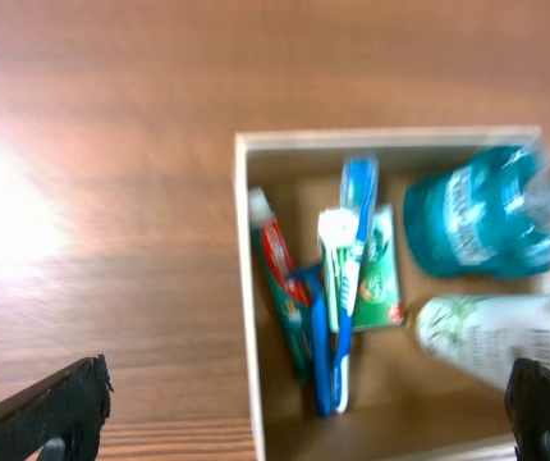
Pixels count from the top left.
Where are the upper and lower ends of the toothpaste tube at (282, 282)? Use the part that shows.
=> (253, 189) and (312, 380)
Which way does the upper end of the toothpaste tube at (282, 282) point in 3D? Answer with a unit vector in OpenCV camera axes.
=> [-0.29, -0.95, 0.08]
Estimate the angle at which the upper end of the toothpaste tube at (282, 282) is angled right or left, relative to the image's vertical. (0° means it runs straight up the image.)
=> left by 17°
